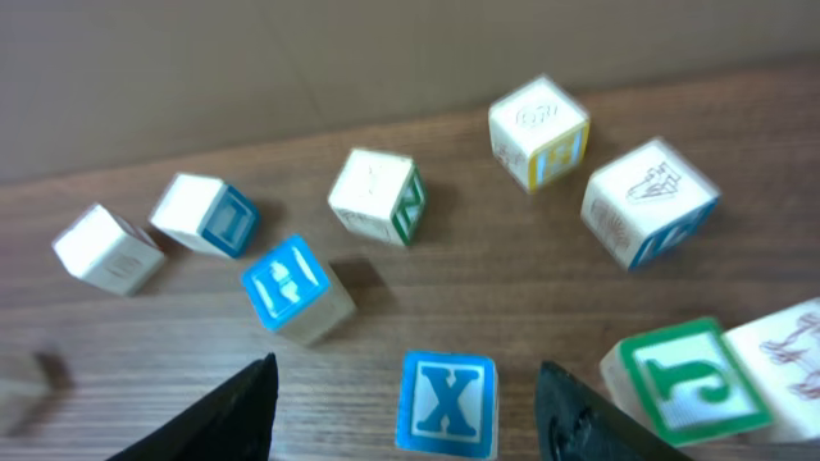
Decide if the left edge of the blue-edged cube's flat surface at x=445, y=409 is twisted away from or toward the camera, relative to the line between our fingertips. away from the camera
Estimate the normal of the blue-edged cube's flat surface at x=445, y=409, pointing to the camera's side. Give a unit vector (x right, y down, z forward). [-0.18, -0.48, -0.86]
